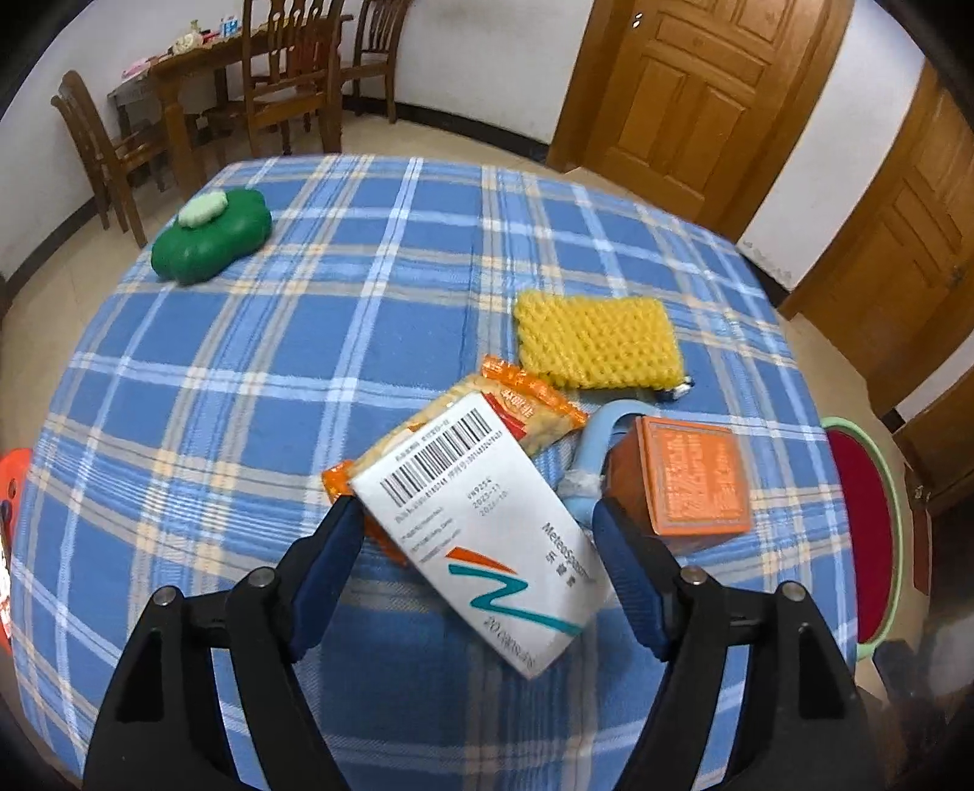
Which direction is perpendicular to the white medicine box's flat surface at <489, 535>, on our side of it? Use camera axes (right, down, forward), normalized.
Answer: (0.29, -0.25, -0.92)
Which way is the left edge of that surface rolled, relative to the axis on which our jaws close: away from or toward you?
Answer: Toward.
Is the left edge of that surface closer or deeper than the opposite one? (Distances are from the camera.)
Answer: Closer.
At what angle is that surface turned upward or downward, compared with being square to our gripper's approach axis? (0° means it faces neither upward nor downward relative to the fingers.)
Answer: 29° up.
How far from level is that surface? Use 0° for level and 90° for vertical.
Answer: 18°.
